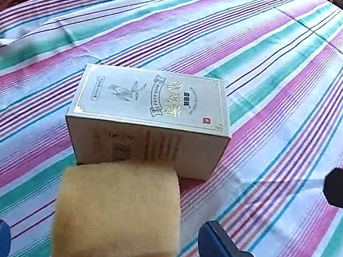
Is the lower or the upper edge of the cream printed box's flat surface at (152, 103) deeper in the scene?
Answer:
The upper edge.
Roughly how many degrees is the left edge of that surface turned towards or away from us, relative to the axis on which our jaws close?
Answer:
Away from us by 4 deg.
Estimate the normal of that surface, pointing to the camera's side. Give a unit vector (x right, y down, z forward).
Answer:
(0.14, -0.62, -0.77)
